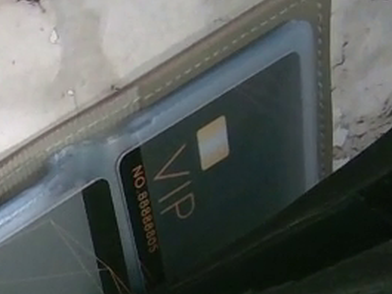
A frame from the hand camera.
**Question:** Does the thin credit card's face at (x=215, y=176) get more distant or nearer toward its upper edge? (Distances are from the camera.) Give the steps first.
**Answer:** Normal (right, down, forward): x=0.74, y=0.12, z=-0.67
Result: nearer

